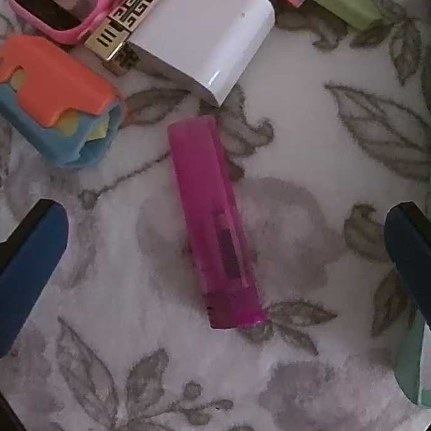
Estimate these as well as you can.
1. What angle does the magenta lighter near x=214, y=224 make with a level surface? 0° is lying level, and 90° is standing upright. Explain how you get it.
Ends: upper x=189, y=119; lower x=240, y=328
Axis, lower to upper (right, down, forward): [-0.23, -0.97, 0.07]
Up: [-0.19, 0.00, -0.98]
Result: 1 degree
